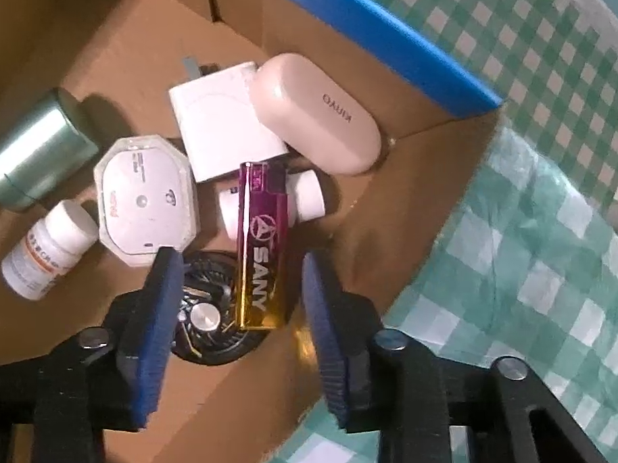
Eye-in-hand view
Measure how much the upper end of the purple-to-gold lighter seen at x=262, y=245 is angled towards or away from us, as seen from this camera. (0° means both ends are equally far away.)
Towards by 7 degrees
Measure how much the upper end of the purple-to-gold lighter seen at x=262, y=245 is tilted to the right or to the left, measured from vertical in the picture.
Right by 3 degrees
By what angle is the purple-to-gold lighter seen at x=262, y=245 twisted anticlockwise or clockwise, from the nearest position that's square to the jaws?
Clockwise by 2 degrees
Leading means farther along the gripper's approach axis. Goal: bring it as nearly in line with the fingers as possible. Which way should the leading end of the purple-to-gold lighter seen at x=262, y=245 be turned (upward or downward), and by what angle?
Turn it down by 70 degrees
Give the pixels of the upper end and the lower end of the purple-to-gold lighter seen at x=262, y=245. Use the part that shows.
x=265, y=160 and x=258, y=329
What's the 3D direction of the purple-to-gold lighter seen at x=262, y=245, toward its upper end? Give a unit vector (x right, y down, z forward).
[0.04, -1.00, -0.07]
